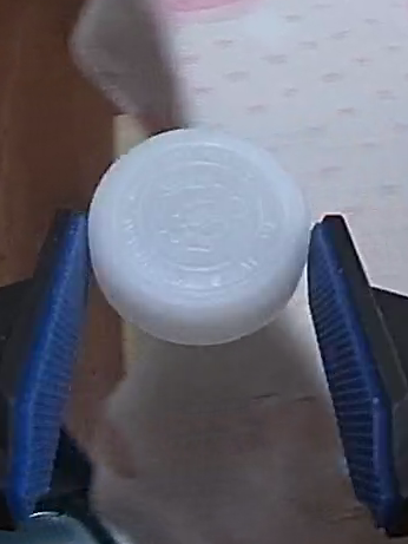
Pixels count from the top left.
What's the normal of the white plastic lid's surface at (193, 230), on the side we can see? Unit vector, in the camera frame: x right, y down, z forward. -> (-0.11, -0.31, -0.95)
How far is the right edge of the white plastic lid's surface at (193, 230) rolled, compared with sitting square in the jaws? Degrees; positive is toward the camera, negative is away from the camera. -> 7
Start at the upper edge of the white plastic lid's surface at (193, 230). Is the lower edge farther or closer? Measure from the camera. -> Closer.
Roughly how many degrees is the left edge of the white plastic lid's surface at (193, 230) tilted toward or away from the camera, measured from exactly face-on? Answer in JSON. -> {"direction": "away", "degrees": 7}
